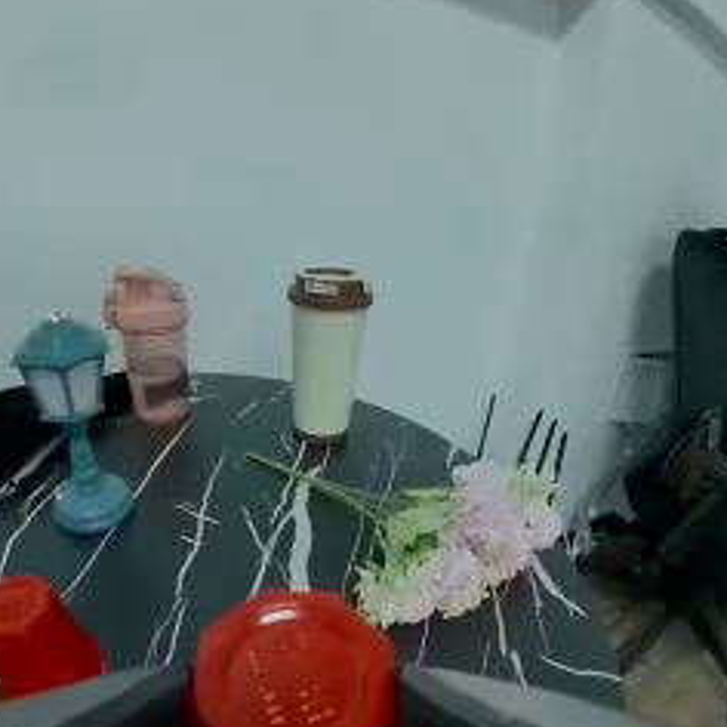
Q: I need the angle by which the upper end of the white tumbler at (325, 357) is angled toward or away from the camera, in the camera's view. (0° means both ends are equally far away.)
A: 27° toward the camera
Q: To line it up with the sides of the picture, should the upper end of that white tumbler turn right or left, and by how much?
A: turn it 3° left
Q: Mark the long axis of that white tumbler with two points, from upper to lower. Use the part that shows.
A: (329, 268) and (320, 444)
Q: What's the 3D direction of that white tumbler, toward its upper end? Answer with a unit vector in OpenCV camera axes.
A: [0.09, -0.89, -0.44]
